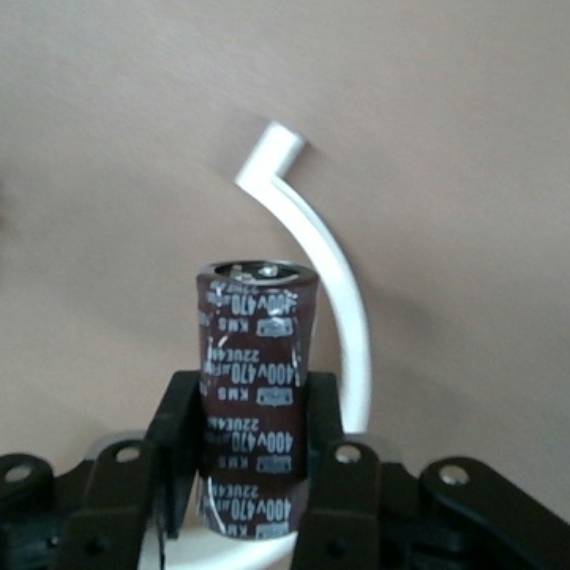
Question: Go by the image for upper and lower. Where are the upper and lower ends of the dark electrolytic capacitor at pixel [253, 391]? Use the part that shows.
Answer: [248, 261] and [258, 539]

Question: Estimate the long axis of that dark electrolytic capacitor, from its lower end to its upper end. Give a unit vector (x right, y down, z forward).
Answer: x=-0.03, y=-0.99, z=-0.14

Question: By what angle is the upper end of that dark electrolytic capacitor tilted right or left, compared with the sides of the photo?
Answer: left by 2°

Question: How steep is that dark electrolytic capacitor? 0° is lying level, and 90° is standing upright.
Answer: 2°

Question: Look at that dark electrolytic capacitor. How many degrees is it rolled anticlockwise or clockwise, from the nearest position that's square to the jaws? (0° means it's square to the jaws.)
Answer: anticlockwise by 1°

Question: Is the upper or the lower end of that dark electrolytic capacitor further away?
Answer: lower

